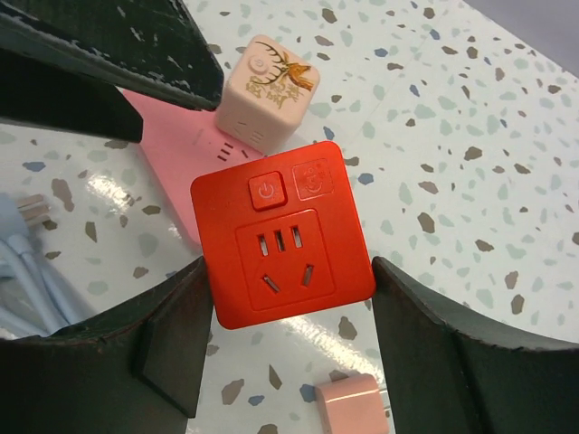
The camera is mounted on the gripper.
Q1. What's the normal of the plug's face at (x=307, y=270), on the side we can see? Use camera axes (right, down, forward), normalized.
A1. [-0.08, -0.12, -0.99]

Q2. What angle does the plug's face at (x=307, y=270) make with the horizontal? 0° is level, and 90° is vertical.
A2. 19°

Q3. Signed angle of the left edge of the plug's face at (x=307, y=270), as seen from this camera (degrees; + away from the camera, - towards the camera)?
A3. 2

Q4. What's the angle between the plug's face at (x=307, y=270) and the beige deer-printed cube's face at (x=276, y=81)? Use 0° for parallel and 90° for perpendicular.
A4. 25°

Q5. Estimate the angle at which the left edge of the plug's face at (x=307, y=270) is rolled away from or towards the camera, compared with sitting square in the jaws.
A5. 3° away from the camera

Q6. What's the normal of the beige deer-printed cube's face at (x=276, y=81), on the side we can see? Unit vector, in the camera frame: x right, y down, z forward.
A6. [0.34, -0.22, -0.91]

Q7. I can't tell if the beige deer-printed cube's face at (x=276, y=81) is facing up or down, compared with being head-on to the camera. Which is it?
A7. up

